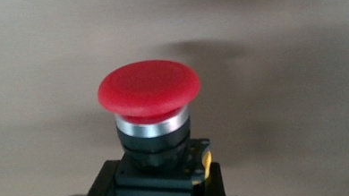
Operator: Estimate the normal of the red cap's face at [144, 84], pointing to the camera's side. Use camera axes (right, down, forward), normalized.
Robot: x=-0.07, y=-0.82, z=-0.56
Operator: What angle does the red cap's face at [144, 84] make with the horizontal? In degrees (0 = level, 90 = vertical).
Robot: 78 degrees
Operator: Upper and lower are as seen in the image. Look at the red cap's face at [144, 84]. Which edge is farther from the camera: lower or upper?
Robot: upper
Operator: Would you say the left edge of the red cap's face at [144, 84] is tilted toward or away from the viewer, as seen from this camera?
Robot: away
